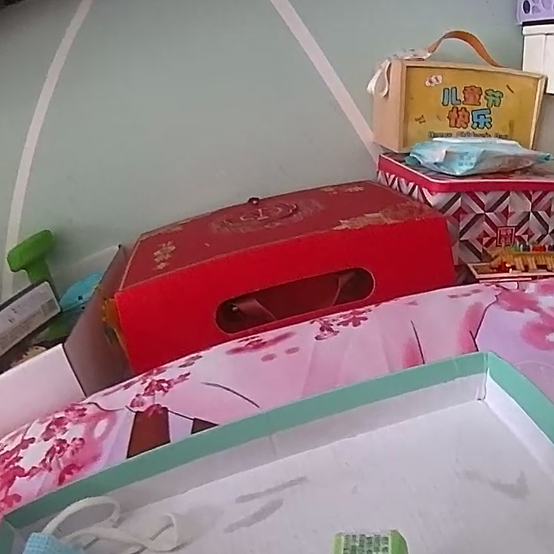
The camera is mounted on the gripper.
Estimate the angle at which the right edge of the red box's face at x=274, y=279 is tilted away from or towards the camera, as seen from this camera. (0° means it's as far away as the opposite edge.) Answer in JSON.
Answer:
{"direction": "away", "degrees": 6}
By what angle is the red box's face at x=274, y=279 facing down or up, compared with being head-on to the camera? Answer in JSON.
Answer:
{"direction": "up", "degrees": 1}
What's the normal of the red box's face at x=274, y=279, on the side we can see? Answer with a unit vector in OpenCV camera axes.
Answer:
x=0.10, y=-0.02, z=-0.99
